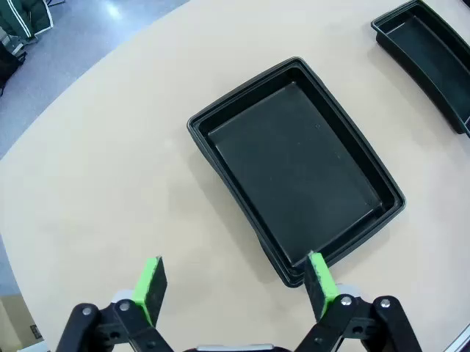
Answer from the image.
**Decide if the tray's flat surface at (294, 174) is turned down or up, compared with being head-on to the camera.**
Up

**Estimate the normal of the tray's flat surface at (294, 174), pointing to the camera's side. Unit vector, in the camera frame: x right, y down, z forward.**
(-0.13, -0.19, -0.97)

